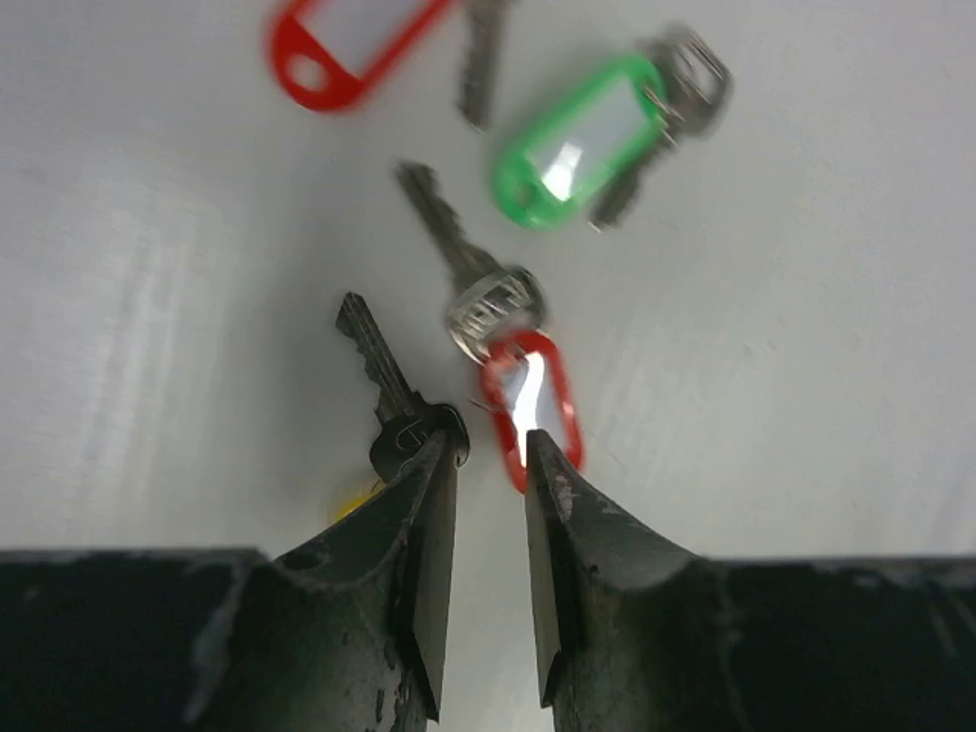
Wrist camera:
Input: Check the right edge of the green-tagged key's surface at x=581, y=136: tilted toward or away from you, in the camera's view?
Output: away
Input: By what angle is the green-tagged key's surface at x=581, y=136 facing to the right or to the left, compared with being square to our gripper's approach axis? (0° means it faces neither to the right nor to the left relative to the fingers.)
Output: 21 degrees right
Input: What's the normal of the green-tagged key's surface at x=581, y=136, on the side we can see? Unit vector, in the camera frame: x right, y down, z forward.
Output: x=0.31, y=0.35, z=-0.88
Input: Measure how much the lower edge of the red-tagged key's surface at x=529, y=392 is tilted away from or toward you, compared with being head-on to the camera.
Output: 19 degrees away
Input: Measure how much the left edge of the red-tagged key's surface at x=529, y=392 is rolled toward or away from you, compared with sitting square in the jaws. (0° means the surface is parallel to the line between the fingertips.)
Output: 19 degrees toward
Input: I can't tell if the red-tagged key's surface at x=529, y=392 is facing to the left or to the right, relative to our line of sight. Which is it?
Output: right
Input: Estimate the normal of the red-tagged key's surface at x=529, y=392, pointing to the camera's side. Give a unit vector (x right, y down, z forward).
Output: x=0.31, y=0.27, z=-0.91
